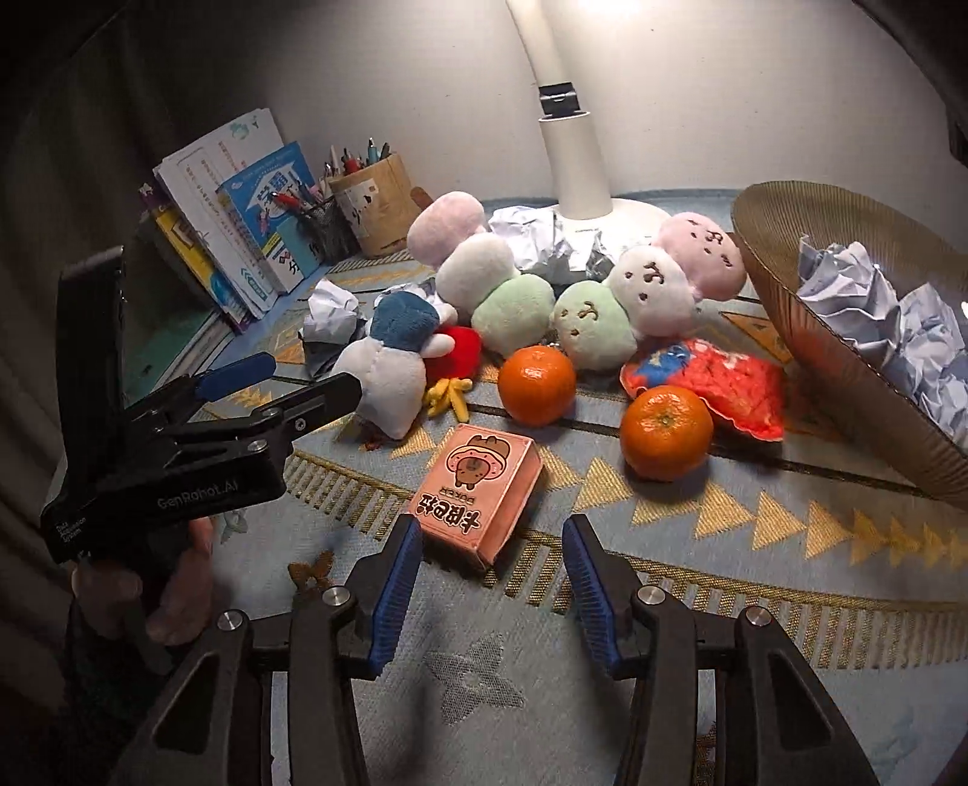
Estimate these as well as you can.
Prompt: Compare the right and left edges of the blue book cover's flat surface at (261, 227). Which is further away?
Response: Right

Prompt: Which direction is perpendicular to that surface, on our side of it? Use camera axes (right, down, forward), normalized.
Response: x=0.88, y=0.16, z=-0.45

